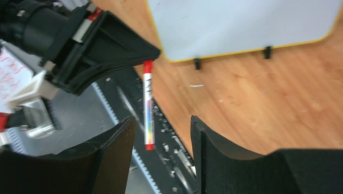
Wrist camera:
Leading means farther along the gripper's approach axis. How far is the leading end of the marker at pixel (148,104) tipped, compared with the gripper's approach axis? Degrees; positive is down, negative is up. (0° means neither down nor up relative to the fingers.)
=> -34
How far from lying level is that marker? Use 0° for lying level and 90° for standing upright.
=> 1 degree.
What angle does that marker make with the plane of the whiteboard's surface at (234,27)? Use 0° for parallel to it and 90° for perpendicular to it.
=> 55 degrees.
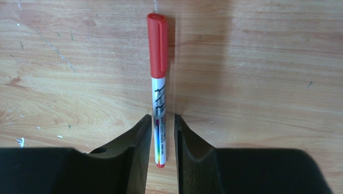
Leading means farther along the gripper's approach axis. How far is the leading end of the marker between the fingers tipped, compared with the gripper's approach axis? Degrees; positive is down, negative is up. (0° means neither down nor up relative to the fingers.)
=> -69
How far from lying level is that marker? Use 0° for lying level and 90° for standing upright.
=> 1 degree.
